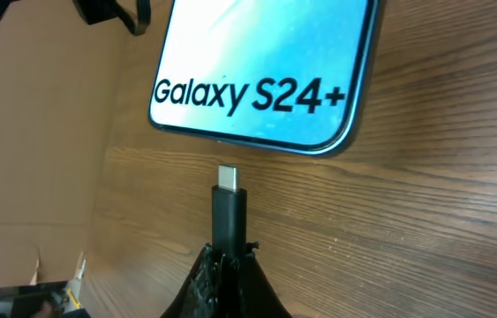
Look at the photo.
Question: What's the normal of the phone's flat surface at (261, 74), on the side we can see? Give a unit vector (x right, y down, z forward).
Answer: (-0.56, -0.17, -0.81)

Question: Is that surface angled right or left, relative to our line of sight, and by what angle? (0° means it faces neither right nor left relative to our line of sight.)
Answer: 35° left

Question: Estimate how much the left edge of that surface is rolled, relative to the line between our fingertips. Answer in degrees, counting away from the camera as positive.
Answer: 37

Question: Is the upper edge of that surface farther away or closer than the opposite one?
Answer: farther away

